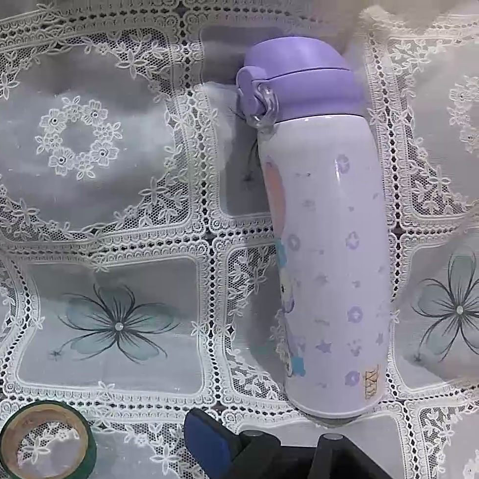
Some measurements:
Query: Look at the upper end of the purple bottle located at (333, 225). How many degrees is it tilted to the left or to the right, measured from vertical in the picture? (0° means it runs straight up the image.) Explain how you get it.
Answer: Ends: upper (282, 37); lower (337, 420)
Result: 8 degrees left
